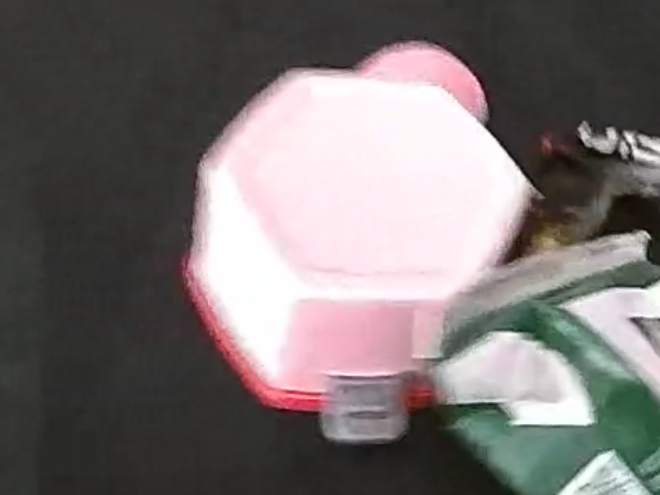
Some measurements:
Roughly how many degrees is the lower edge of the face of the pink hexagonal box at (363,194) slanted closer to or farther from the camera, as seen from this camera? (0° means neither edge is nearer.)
Closer by 40°.
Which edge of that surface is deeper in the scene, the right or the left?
Right.
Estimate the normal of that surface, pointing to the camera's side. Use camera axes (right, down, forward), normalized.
[0.09, -0.60, -0.80]
